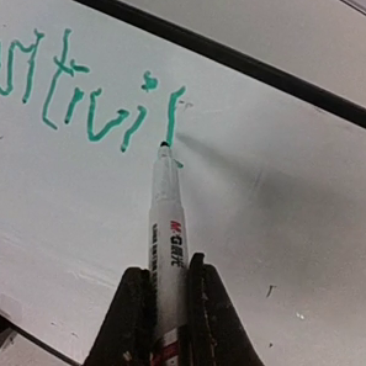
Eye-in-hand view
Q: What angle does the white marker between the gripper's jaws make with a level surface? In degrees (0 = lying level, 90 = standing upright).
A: 30 deg
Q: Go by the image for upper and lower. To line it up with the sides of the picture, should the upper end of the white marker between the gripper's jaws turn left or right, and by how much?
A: turn it right by 2 deg
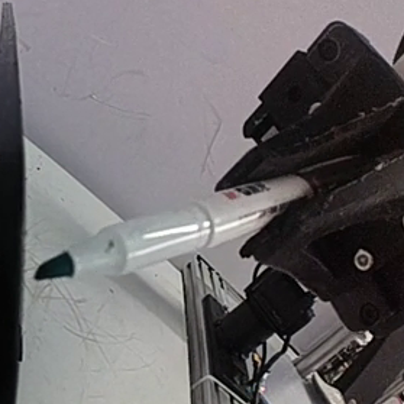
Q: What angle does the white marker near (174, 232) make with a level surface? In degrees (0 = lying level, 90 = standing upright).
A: 27 deg
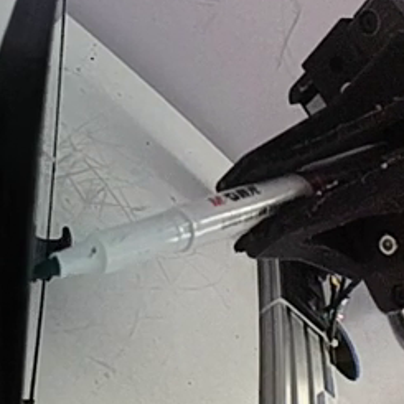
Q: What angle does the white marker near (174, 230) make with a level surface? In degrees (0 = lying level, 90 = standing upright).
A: 29 deg
